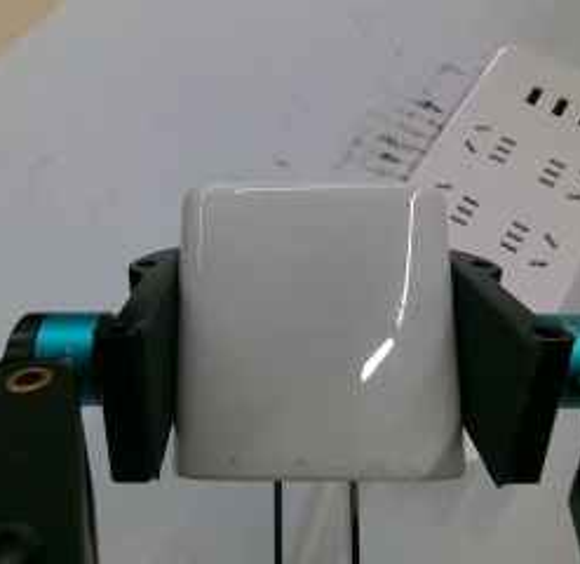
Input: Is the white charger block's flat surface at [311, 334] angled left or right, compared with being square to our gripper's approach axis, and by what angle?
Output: left by 3 deg
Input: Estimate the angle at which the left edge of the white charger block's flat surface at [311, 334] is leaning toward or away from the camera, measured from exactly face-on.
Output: toward by 3 deg
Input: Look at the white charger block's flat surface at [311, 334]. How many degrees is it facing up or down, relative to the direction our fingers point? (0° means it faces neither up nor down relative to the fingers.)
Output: up by 26 deg
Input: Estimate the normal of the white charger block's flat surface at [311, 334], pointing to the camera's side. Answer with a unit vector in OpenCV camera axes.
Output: [0.01, -0.14, -0.99]
